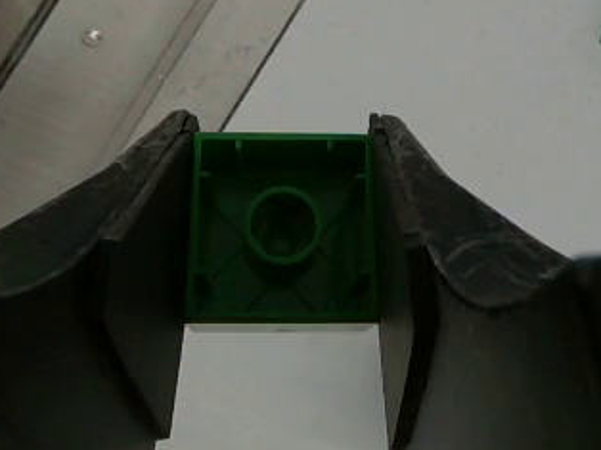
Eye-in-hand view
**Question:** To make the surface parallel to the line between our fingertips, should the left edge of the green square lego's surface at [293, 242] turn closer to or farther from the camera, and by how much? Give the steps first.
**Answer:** Normal (right, down, forward): [0.04, -0.23, -0.97]
Line between the fingertips: [1.00, 0.01, -0.03]
Result: Turn it 4° farther from the camera.

